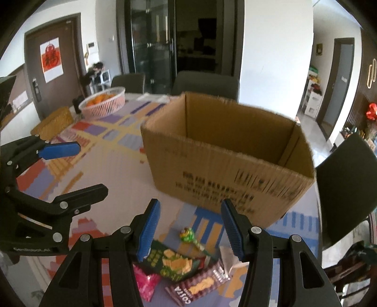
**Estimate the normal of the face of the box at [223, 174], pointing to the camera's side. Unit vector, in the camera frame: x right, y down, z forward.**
x=-0.44, y=0.62, z=-0.65

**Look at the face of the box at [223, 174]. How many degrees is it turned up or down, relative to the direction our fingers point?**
32 degrees down

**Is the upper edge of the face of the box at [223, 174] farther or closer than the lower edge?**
closer

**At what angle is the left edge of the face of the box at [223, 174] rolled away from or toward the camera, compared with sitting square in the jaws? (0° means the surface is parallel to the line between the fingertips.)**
25 degrees away

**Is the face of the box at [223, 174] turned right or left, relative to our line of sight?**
left

